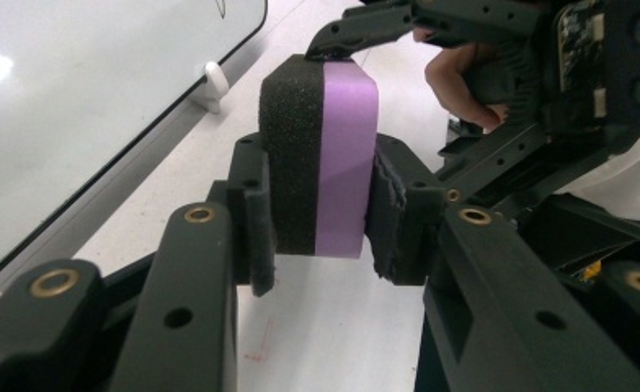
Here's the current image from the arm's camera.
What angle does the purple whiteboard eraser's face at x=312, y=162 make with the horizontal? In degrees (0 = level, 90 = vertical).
56 degrees.

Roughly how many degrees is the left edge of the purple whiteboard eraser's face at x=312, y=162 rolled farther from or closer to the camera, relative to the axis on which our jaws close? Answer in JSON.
{"direction": "farther", "degrees": 3}

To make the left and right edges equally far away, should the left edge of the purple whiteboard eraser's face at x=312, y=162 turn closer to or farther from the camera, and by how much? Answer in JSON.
{"turn": "none", "degrees": 0}

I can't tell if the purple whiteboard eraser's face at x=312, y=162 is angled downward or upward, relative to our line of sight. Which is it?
Down.

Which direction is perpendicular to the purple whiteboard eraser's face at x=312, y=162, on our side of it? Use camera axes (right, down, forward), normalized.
(0.01, 0.28, -0.96)

